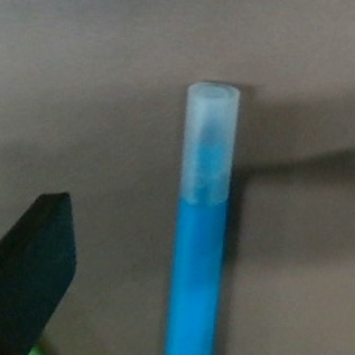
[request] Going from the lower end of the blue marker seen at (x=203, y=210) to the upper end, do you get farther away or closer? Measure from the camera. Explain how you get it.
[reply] Ends: upper (x=214, y=84); lower (x=191, y=354)
Axis, lower to upper (right, down, forward): x=0.05, y=-0.89, z=-0.45
Result: closer
